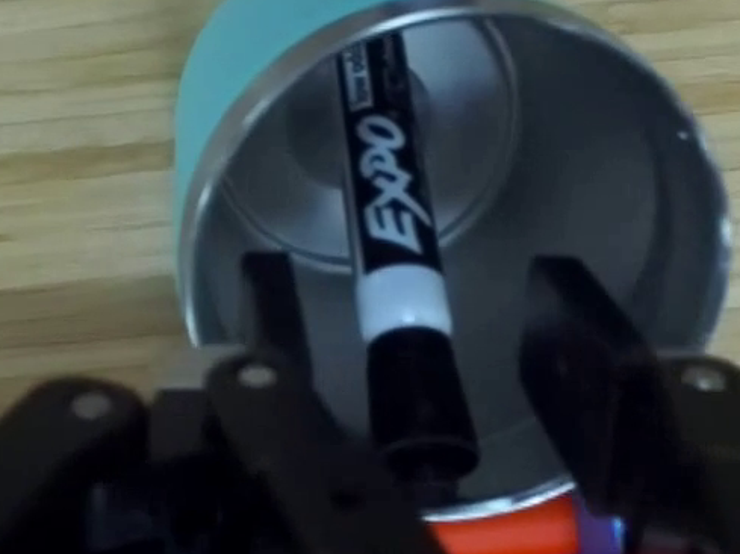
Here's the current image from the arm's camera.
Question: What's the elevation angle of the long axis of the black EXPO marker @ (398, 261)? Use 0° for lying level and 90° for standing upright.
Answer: 52 deg.

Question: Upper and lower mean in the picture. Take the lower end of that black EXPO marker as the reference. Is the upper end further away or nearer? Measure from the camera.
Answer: Further away.

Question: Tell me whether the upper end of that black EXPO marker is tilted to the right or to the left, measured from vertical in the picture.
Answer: To the left.

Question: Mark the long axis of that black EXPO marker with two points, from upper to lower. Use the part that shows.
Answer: (364, 38) and (434, 491)

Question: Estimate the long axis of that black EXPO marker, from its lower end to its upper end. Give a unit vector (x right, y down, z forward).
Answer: (-0.11, -0.88, 0.47)

